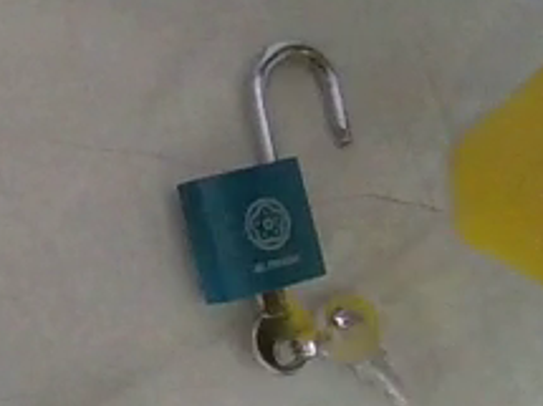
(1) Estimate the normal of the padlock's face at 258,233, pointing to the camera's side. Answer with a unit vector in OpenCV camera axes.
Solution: x=0.32, y=-0.14, z=-0.94
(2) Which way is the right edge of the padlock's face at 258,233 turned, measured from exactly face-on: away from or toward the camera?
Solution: Away from the camera.
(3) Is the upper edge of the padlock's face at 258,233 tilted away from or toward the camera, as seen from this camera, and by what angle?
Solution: 7° away from the camera.
